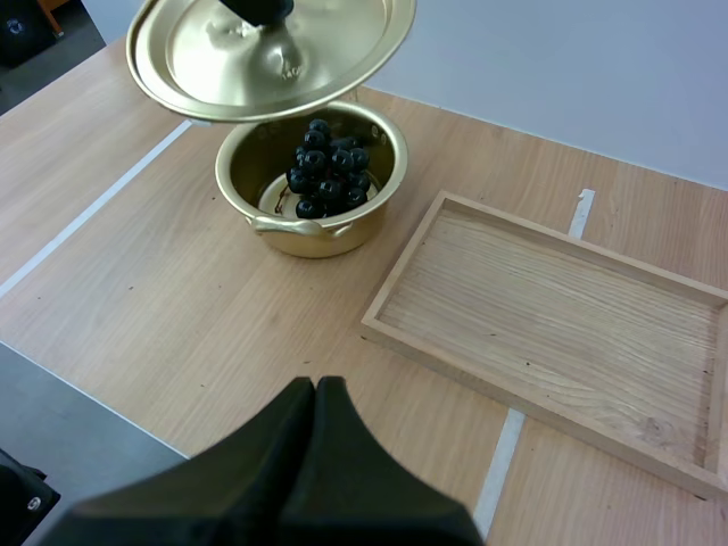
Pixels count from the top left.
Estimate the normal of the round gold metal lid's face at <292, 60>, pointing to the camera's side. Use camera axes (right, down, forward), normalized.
x=-0.11, y=-0.36, z=-0.93
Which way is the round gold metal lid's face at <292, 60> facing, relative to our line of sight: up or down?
Up
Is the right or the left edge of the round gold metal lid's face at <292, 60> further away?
The left edge
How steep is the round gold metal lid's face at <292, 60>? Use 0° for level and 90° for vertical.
13°
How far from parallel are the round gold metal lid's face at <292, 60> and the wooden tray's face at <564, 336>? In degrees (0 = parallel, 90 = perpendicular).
13°
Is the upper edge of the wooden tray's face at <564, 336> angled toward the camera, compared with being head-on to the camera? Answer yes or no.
No
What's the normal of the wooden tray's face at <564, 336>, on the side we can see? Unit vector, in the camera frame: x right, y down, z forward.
x=-0.04, y=-0.55, z=-0.83
